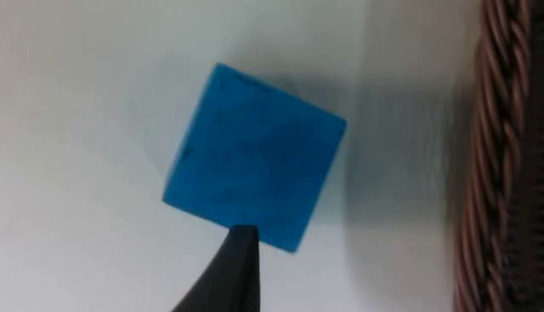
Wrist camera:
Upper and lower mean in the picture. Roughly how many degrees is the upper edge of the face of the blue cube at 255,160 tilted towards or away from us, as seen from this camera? Towards us by 5°
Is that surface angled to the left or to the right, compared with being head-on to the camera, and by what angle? To the right by 8°
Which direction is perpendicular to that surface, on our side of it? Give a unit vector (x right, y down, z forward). [0.17, 0.08, -0.98]
